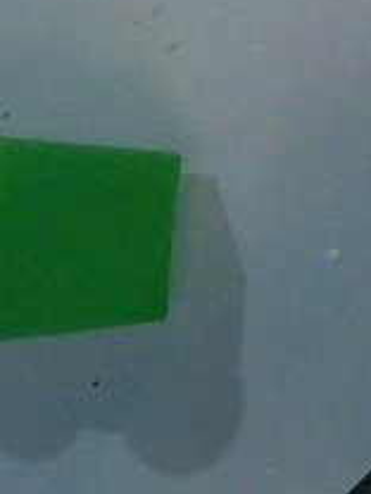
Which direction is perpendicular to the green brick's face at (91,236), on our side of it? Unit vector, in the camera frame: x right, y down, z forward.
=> x=0.79, y=0.04, z=-0.61
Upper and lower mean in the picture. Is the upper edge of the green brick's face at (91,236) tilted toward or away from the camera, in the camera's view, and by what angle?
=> 3 deg toward the camera
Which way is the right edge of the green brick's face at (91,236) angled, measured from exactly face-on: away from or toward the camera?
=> away from the camera
